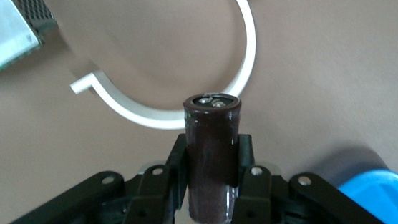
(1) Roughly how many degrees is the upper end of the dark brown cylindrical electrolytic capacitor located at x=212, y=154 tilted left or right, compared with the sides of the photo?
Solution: 1° right.
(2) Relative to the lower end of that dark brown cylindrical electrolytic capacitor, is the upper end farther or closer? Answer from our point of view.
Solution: Closer.
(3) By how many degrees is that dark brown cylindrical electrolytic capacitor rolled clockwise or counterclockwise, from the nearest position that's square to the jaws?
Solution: 2° clockwise.
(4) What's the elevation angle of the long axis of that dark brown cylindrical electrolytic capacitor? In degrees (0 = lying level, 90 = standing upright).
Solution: 2°.
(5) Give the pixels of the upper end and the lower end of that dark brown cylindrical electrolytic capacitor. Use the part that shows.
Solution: x=213, y=93 and x=212, y=223
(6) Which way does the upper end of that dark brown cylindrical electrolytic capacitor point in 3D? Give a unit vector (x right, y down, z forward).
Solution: [-0.01, -0.94, -0.34]
